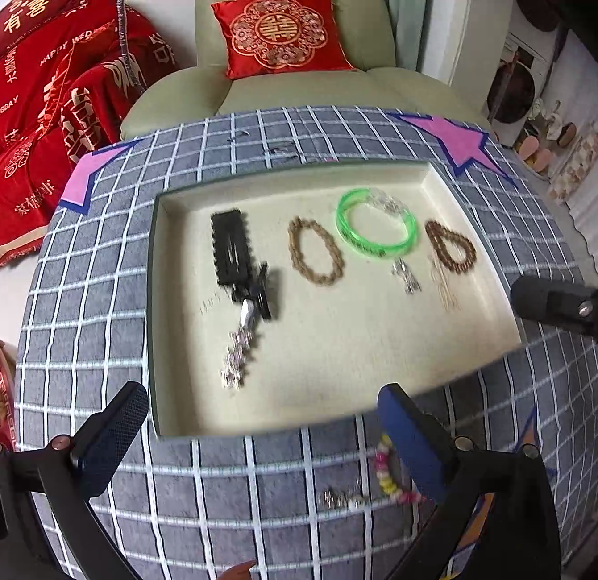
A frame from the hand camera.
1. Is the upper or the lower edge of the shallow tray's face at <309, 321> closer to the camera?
Lower
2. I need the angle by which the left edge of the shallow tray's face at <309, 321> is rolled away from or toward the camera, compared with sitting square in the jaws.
Away by 5 deg
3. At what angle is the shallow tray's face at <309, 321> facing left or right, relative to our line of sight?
Right by 6 deg
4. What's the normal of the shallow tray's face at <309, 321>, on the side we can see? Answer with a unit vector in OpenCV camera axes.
[0.05, -0.44, -0.90]
